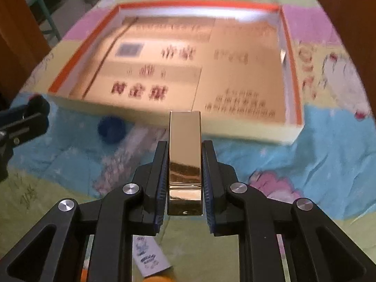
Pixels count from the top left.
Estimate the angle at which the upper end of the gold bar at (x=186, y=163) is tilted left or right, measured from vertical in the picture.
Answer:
Left by 1 deg.
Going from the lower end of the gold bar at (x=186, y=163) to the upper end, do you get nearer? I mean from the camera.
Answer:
No.
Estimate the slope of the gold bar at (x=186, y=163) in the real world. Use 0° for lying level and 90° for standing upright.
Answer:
2 deg.
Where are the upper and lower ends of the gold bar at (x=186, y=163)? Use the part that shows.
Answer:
(x=184, y=111) and (x=187, y=215)
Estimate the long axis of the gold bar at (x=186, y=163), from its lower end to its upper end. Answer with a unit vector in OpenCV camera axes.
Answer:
[-0.03, -0.90, 0.43]
